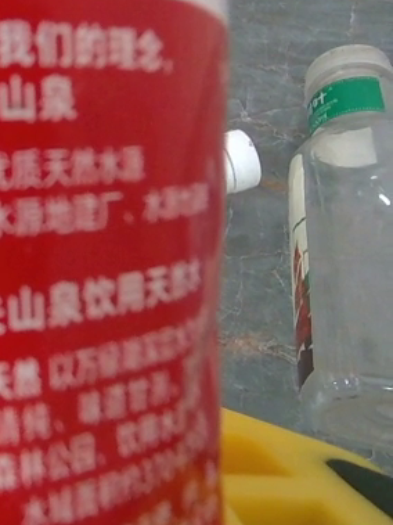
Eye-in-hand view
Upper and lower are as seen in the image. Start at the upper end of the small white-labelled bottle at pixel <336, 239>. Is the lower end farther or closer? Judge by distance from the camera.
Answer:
closer
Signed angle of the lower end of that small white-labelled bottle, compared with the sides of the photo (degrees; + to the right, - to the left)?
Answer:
-1
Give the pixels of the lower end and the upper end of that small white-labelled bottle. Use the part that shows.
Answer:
<332, 438> and <339, 46>
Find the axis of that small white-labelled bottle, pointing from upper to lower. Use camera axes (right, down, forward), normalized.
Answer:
x=-0.16, y=0.82, z=-0.55
